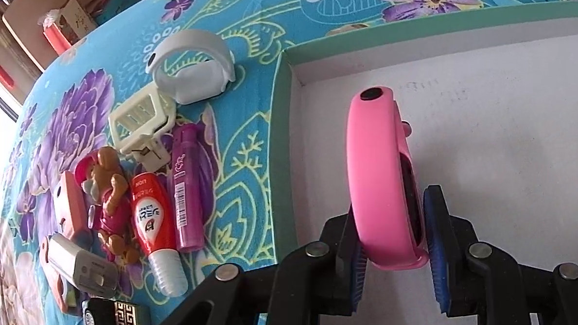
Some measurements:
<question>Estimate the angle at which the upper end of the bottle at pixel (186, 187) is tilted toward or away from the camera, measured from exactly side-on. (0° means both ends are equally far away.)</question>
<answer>27 deg away from the camera</answer>
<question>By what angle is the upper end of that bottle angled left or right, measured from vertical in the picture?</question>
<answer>3 deg left</answer>
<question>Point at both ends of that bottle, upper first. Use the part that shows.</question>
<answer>(186, 123) and (192, 252)</answer>
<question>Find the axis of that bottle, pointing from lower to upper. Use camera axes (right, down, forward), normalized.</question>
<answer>x=-0.18, y=-0.86, z=0.47</answer>
